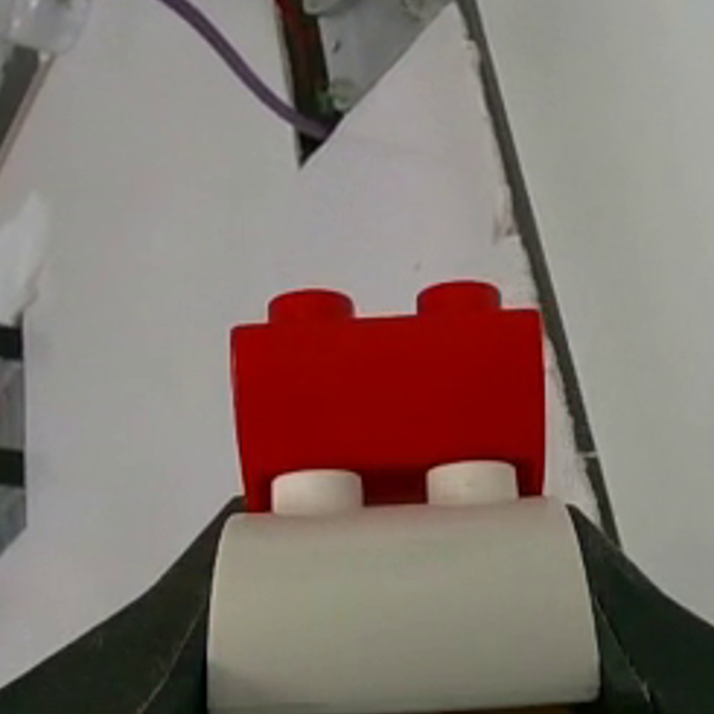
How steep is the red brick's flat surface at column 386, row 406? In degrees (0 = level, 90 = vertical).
56°
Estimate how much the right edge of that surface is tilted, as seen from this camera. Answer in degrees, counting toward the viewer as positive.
0
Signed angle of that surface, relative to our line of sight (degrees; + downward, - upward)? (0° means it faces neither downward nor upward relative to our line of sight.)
6
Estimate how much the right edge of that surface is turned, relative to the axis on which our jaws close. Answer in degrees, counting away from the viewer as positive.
2
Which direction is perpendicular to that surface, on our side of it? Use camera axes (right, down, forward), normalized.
x=-0.02, y=0.07, z=-1.00
